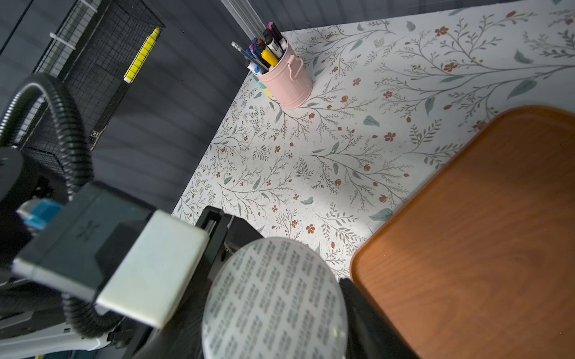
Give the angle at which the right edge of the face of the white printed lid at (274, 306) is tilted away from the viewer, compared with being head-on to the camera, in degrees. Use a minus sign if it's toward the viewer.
2
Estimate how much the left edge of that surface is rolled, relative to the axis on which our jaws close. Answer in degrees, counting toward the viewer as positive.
3
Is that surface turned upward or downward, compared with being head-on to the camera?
Up
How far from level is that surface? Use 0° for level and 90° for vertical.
40°
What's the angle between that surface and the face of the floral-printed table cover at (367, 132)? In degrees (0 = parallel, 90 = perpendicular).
41°
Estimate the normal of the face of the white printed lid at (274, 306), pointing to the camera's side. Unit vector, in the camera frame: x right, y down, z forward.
x=0.09, y=-0.63, z=-0.77
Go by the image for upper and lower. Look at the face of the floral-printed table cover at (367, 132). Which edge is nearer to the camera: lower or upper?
Lower
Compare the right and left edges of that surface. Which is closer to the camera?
Right
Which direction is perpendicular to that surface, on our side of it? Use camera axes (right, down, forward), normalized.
x=-0.54, y=-0.33, z=-0.78
